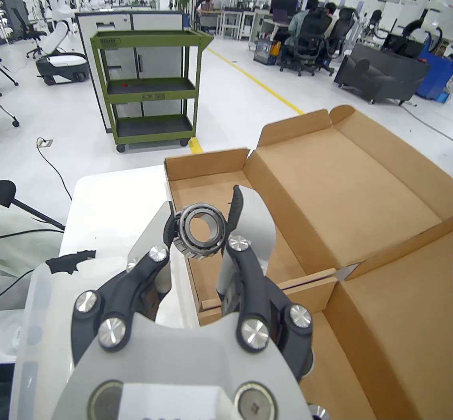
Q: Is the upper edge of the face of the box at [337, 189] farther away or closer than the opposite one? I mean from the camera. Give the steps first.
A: Normal (right, down, forward): [-0.08, -0.55, -0.83]
Result: Farther away
